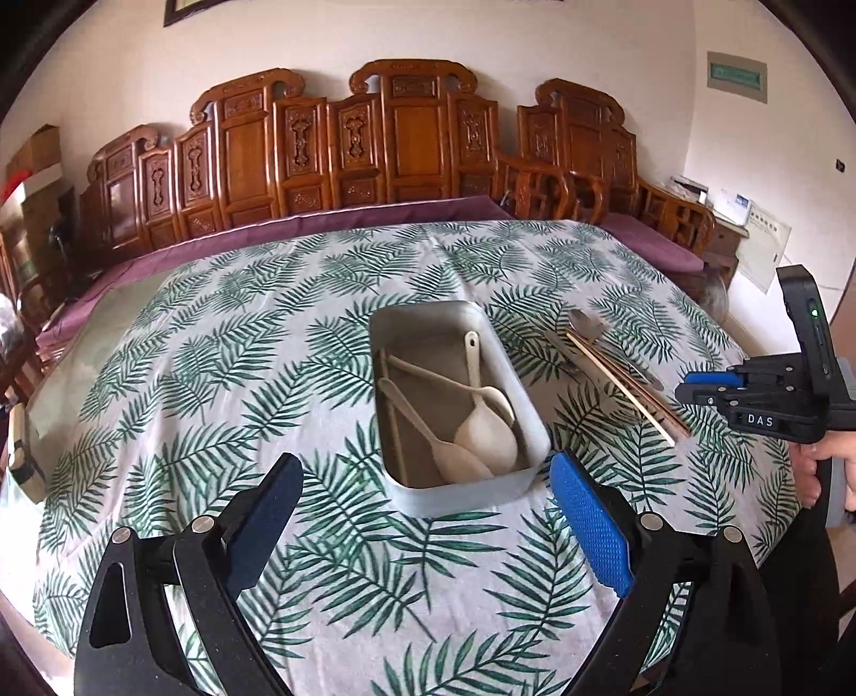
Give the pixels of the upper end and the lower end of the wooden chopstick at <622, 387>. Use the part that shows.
<566, 332> and <674, 446>
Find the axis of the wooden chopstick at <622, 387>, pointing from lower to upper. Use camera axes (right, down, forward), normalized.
x=-0.42, y=-0.61, z=0.67
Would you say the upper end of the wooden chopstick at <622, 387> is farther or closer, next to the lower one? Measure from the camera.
Farther.
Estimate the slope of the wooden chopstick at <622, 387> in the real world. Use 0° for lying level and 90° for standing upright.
1°.
